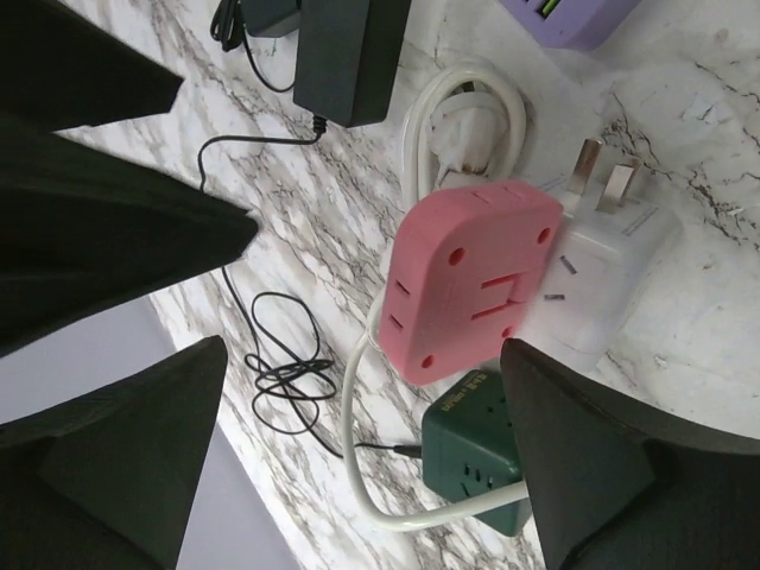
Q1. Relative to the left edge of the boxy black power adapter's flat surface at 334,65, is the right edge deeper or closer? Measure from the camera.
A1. closer

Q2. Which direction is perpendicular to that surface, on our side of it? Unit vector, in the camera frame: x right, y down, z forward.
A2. x=-0.62, y=0.36, z=-0.70

